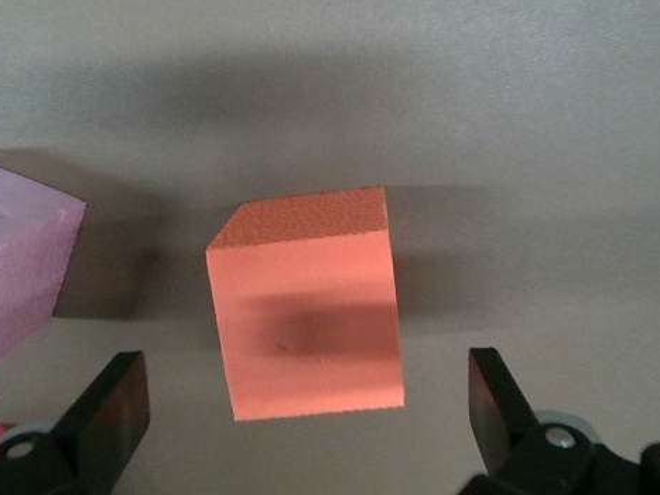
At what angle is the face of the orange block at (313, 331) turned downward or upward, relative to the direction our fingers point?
2 deg downward
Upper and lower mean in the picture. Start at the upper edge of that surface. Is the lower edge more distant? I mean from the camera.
yes
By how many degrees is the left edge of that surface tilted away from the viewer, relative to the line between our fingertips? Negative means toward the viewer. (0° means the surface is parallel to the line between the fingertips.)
4
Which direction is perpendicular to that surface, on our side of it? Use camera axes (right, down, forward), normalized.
x=-0.09, y=0.30, z=-0.95
